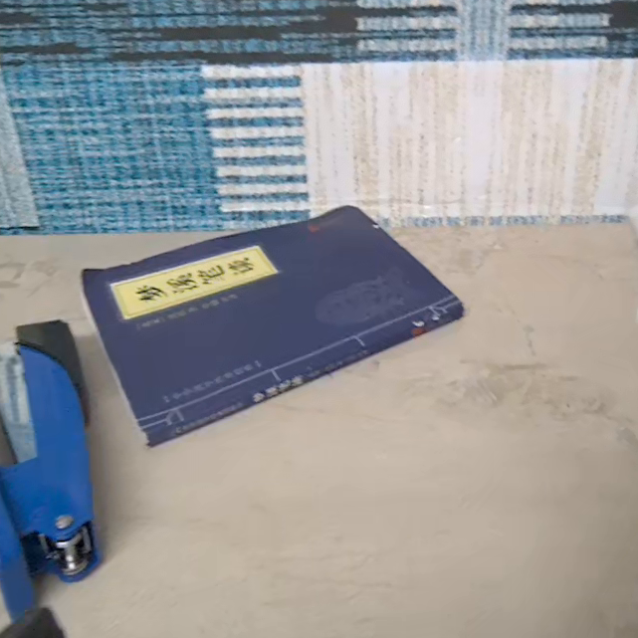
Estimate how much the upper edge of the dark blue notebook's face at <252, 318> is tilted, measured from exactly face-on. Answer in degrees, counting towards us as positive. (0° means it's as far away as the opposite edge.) -53
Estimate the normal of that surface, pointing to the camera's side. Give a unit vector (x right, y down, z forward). [-0.03, -0.79, -0.61]
